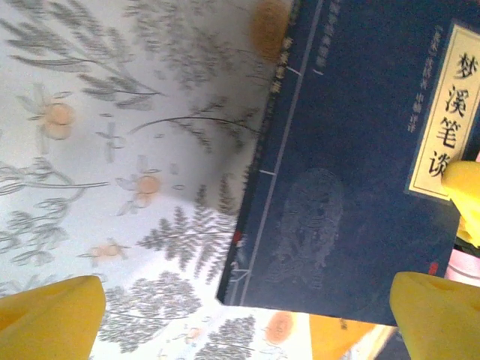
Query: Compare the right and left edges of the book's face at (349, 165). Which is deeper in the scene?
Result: The right edge
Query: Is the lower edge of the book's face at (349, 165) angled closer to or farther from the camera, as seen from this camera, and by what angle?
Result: Farther from the camera by 6 deg
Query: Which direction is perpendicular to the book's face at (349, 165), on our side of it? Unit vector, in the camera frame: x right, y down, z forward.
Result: (0.26, 0.12, -0.96)
